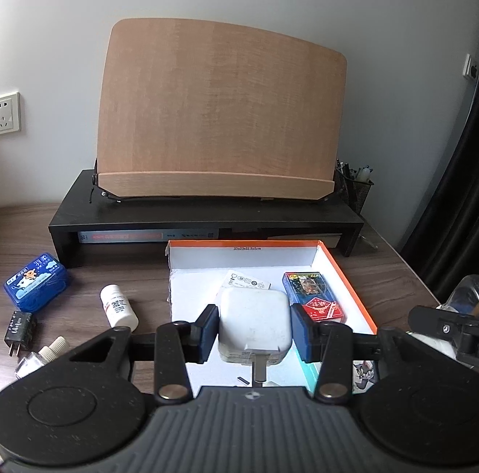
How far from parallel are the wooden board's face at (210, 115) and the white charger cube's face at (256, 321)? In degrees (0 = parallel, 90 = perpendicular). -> 73 deg
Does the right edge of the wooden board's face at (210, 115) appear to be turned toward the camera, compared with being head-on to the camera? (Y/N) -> N
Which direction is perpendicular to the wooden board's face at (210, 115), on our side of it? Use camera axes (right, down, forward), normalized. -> [0.25, 0.35, -0.90]
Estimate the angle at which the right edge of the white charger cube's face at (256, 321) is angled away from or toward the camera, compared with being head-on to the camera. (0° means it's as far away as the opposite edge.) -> 5 deg away from the camera
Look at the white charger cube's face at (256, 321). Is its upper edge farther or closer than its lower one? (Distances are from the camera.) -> Farther
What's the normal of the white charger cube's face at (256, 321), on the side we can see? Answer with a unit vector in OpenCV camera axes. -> [0.04, -0.78, -0.62]
